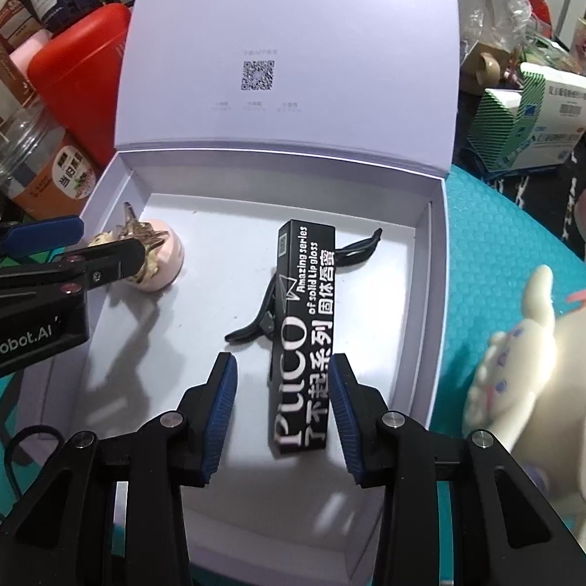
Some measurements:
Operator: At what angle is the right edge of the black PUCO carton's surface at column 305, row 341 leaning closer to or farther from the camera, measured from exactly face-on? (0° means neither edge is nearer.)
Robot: Farther by 18°.
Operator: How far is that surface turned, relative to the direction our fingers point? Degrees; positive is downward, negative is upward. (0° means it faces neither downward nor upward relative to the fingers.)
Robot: -22
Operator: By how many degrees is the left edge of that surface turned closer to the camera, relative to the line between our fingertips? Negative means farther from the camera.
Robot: 13
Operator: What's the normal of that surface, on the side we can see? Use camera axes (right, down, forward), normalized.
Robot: [0.27, -0.08, -0.96]
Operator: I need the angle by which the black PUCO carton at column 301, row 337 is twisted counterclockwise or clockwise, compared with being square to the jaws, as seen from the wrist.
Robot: CW by 3°.
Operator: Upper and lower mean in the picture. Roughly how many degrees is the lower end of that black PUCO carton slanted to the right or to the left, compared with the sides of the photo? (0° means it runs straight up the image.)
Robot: Left by 3°.
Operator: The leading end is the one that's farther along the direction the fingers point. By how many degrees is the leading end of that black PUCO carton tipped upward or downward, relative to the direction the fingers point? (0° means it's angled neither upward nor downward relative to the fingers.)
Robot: Up by 67°.
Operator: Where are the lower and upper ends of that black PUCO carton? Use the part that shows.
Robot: column 295, row 453 and column 306, row 220
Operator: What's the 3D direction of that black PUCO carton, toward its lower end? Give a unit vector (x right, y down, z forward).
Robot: [-0.04, 0.99, -0.10]
